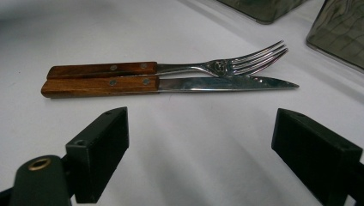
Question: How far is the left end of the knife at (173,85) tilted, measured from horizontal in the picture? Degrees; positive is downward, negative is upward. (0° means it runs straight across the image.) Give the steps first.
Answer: Ends: left (41,87); right (298,83)
Result: 1

